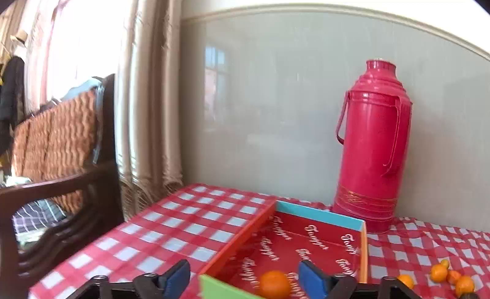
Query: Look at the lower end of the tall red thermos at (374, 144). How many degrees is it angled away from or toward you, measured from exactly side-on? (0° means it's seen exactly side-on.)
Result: 5° away from me
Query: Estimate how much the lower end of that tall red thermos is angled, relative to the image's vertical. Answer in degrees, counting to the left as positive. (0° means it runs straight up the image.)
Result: 5
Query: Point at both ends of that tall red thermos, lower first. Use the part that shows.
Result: (360, 229) and (376, 59)
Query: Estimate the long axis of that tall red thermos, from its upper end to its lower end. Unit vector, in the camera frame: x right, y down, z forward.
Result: [0.00, 0.99, 0.14]
